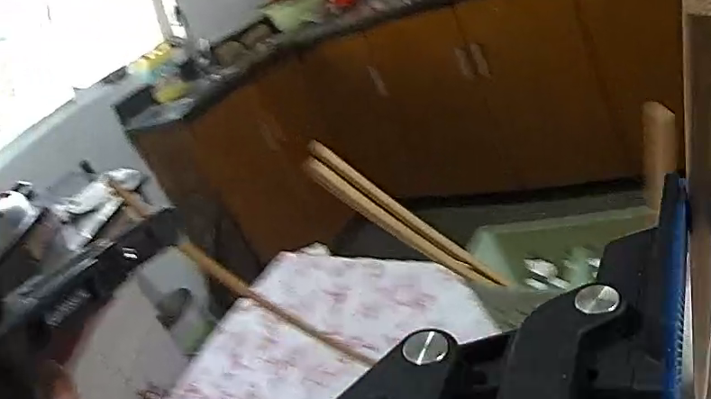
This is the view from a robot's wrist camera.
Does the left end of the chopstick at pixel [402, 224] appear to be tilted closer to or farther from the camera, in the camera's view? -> closer
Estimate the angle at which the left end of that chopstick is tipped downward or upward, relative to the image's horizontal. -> 34° up
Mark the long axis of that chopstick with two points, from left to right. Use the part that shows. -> [304, 152] and [506, 287]
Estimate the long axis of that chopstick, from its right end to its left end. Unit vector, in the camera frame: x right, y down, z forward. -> [-0.82, -0.53, -0.24]
